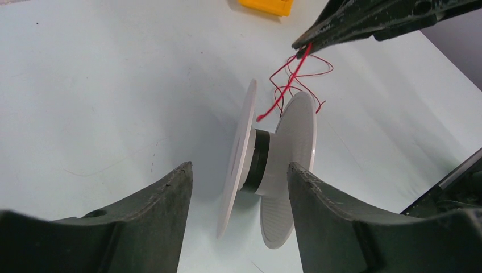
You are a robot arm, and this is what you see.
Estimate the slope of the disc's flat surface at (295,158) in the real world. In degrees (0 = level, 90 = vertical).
84 degrees

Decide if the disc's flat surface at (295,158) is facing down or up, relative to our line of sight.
Up

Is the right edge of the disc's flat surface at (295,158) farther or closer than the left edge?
Closer

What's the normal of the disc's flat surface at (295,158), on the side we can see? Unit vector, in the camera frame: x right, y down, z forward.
x=-0.96, y=-0.22, z=-0.18

